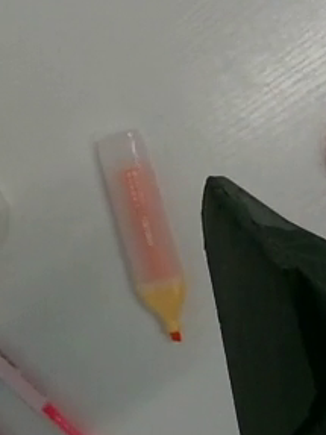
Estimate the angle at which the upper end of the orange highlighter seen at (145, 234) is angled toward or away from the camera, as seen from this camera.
toward by 3°

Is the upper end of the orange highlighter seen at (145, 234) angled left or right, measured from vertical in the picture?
left

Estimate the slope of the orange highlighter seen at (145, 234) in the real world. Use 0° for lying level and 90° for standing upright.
3°

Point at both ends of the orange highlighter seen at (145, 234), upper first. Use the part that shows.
(113, 134) and (178, 341)

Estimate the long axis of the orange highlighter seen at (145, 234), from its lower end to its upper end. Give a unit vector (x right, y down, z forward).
[-0.30, -0.95, -0.03]

